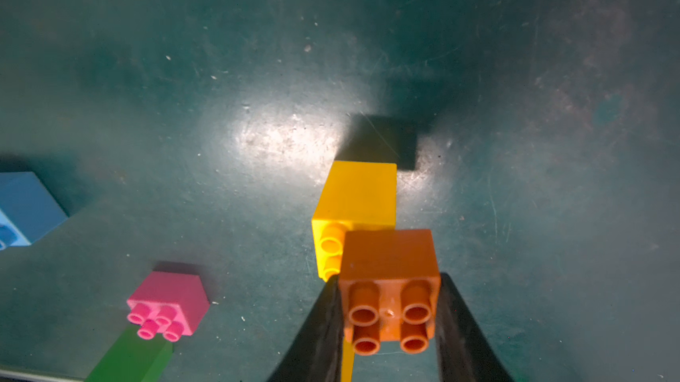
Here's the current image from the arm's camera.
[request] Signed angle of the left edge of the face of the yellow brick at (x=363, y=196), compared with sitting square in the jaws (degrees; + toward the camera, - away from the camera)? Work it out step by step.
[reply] Normal (right, down, forward): (0.01, -0.77, -0.64)
Line between the fingertips: (0.99, 0.02, -0.15)
Result: 5
